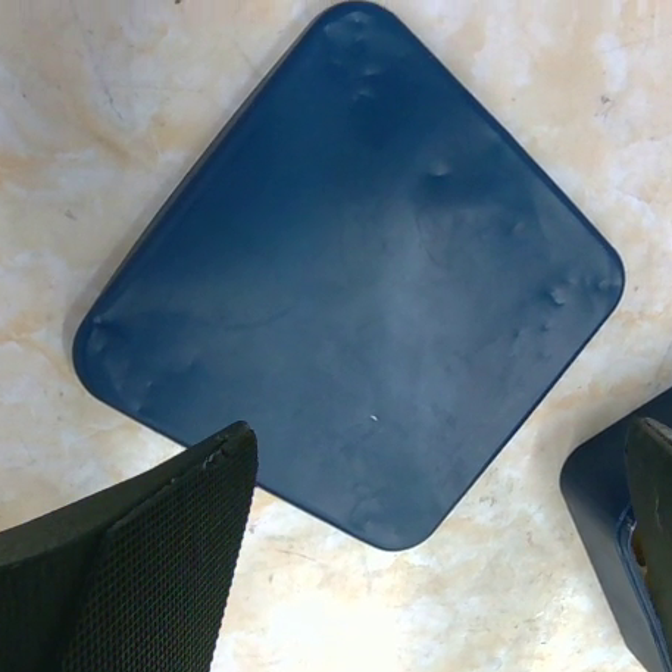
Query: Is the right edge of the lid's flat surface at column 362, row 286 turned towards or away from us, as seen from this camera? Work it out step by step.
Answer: Normal (right, down, forward): x=0.20, y=0.29, z=-0.93
Result: away
